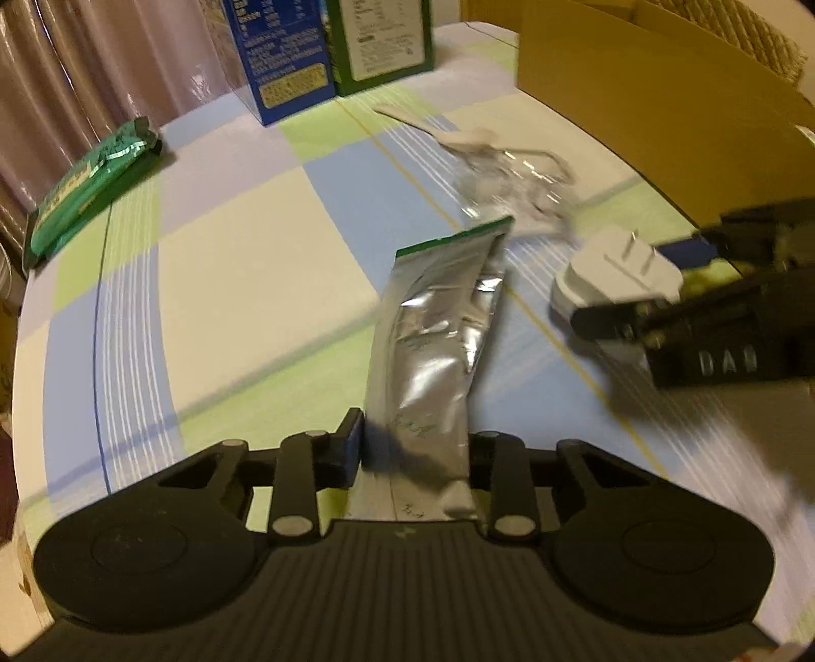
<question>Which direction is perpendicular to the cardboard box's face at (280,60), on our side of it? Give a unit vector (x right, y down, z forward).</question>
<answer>x=0.57, y=0.69, z=-0.45</answer>
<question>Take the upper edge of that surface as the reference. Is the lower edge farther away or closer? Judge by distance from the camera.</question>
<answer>Farther away</answer>
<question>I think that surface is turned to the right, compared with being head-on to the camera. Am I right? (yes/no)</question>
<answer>Yes</answer>
